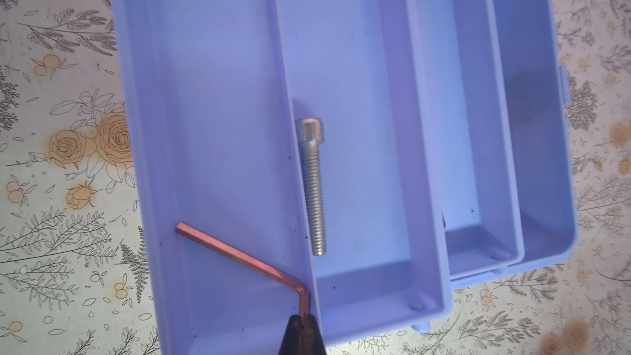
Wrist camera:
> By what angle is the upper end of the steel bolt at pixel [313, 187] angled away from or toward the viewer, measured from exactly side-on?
4 degrees toward the viewer.
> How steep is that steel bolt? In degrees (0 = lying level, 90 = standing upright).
4 degrees.
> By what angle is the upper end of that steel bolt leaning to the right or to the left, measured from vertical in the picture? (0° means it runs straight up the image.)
5 degrees to the left.
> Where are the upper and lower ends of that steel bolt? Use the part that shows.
[307, 118] and [318, 255]
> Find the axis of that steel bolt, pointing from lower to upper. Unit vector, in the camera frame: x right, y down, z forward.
(-0.09, -1.00, -0.03)
